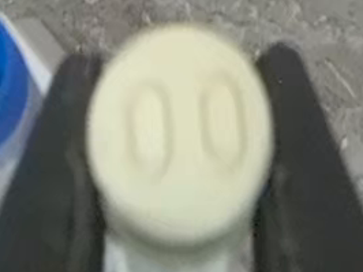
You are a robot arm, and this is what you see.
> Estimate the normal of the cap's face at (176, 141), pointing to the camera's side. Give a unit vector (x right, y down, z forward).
(0.03, -0.24, -0.97)
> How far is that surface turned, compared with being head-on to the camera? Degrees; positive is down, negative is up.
-14
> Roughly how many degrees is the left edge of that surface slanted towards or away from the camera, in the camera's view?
Towards the camera by 1 degree
